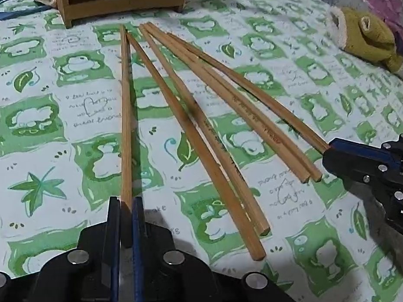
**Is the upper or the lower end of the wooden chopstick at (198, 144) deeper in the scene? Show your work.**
Ends: upper (127, 32); lower (260, 260)
Axis, lower to upper (right, down, forward): (-0.46, -0.78, 0.44)
Result: the upper end

